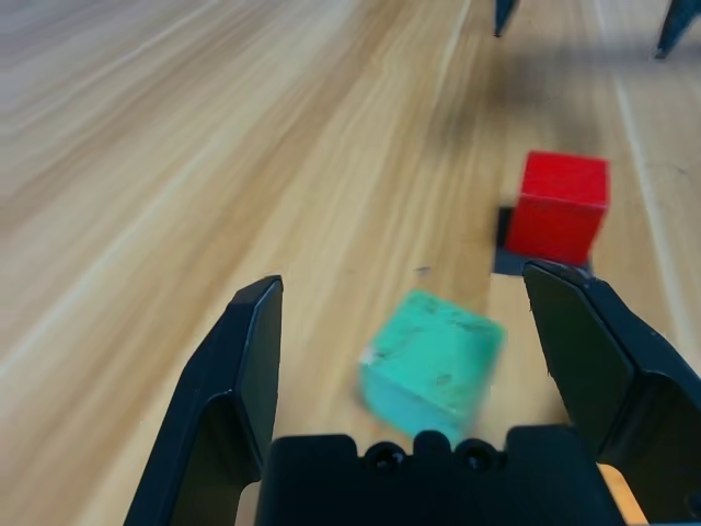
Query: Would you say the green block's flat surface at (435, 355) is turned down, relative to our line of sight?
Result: no
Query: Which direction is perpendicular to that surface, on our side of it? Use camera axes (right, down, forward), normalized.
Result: x=-0.09, y=-0.68, z=-0.73
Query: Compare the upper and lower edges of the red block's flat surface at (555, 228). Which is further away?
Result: the lower edge
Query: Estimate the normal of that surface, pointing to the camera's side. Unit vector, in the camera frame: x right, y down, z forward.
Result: x=-0.38, y=0.66, z=-0.65
